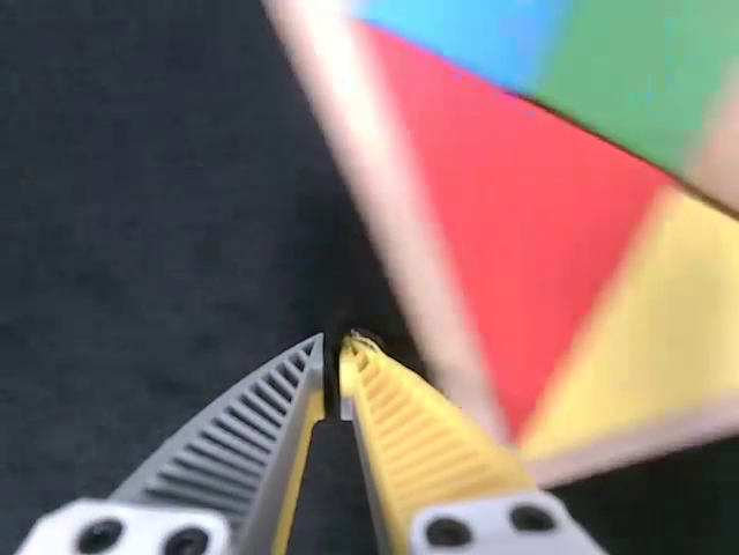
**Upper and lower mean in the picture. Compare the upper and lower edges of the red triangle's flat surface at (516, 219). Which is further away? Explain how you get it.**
Normal (right, down, forward): x=0.02, y=0.33, z=-0.94
Result: The lower edge

